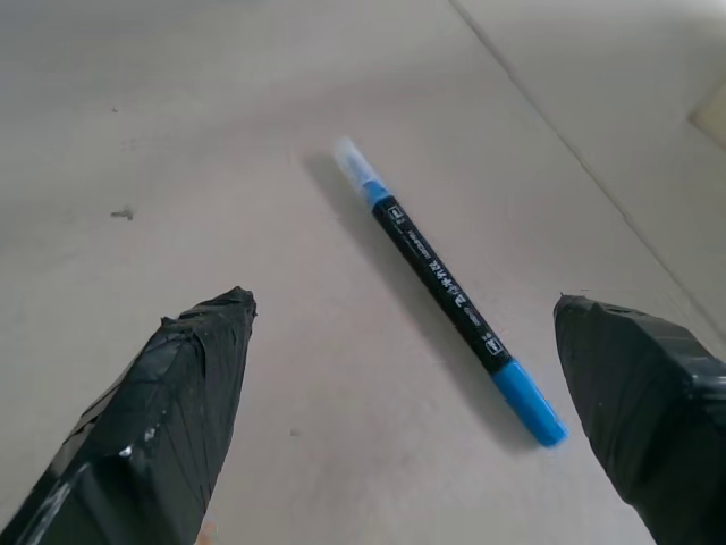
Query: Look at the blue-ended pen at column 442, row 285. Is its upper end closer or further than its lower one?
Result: further
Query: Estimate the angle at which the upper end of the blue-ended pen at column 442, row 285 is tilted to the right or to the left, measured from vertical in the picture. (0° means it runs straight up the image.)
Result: left by 36 degrees
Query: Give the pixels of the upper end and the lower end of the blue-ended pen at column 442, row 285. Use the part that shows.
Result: column 338, row 142 and column 557, row 443
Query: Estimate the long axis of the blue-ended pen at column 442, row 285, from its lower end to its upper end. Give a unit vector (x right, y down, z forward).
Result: (-0.53, -0.80, 0.29)
